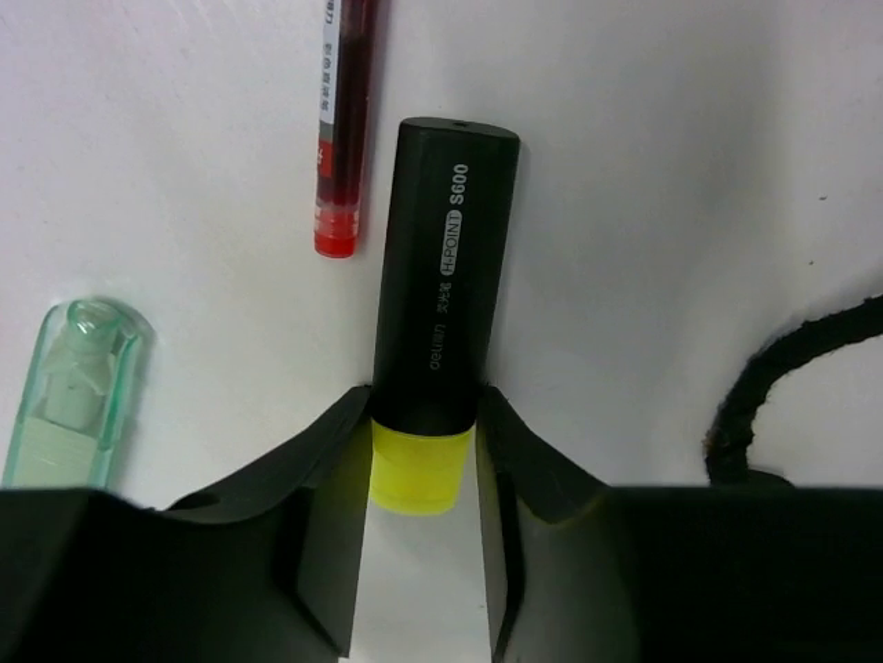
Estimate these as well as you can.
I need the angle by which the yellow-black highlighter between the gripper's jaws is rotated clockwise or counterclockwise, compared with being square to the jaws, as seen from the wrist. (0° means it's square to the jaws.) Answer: clockwise by 9°
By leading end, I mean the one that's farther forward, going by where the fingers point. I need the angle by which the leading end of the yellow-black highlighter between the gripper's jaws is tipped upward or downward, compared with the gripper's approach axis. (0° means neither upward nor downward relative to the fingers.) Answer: upward by 68°
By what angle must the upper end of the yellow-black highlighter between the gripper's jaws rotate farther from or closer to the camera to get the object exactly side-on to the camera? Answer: turn it farther from the camera by 30°
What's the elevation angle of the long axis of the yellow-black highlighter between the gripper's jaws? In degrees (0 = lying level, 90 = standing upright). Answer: 5°
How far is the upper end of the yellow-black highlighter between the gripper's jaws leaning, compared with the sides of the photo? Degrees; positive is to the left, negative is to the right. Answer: -8
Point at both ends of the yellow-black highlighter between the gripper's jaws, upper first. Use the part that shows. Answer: (462, 121) and (407, 514)
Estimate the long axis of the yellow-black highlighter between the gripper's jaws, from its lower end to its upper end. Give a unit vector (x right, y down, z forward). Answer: x=0.13, y=-0.88, z=-0.46
